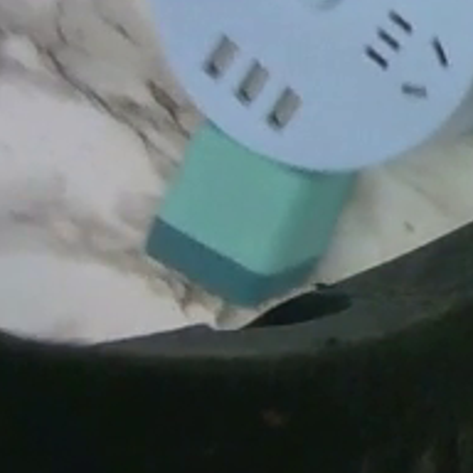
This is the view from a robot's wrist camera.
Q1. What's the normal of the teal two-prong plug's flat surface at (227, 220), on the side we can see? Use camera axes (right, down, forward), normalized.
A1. x=-0.64, y=0.24, z=-0.73

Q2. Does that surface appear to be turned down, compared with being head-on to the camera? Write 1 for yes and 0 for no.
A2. 1

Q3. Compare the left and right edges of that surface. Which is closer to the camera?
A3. right

